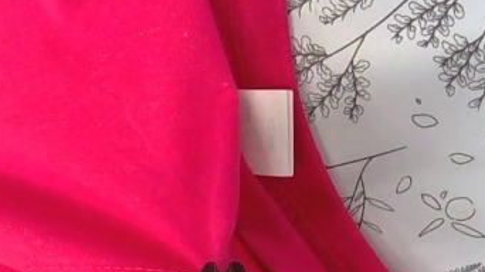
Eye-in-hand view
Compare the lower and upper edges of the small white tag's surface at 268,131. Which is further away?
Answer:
lower
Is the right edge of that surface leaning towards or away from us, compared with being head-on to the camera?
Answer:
towards
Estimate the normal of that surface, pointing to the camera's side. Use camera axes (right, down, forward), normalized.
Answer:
(-0.24, 0.22, -0.95)
